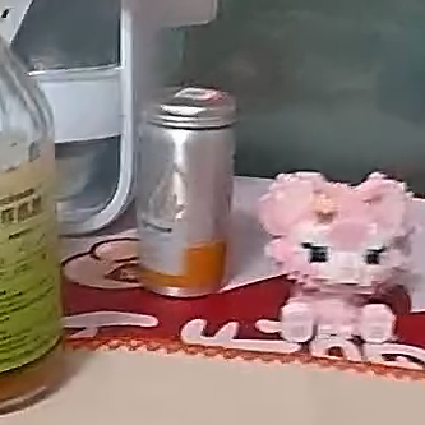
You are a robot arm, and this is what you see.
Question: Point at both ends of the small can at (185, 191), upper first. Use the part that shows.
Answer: (191, 87) and (178, 297)

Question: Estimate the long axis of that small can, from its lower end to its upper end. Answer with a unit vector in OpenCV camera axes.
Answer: [0.07, -0.95, -0.30]

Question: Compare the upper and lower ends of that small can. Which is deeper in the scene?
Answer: the lower end

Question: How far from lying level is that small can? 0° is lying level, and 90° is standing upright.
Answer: 84°

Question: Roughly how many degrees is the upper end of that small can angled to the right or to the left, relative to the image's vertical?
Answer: to the right by 4°

